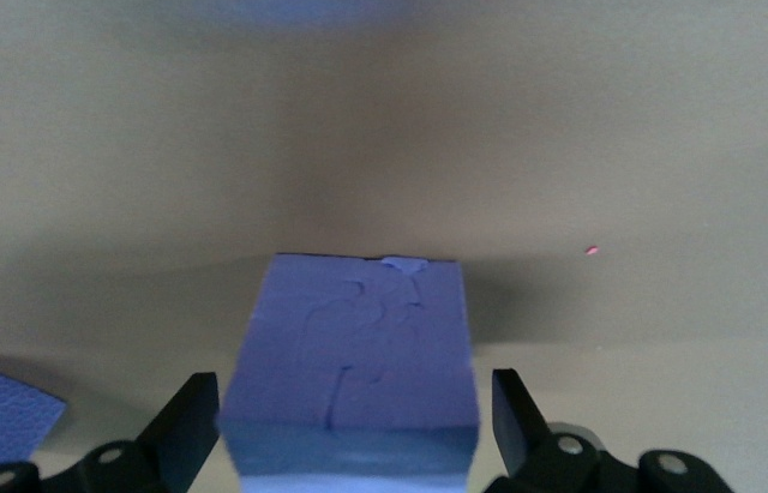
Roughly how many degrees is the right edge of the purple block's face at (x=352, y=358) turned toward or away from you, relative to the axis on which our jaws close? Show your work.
Normal (right, down, forward): (0.02, -0.78, -0.62)
Line between the fingertips: (1.00, -0.01, 0.00)
Result: 2° away.

